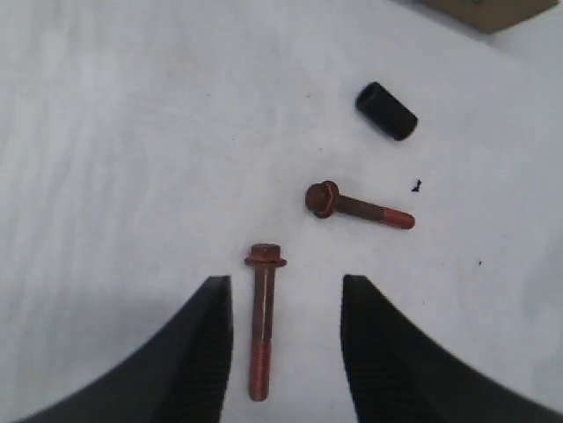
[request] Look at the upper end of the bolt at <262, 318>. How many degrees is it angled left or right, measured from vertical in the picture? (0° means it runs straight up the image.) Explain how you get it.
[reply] Ends: upper <266, 244>; lower <258, 400>
Result: 3 deg right
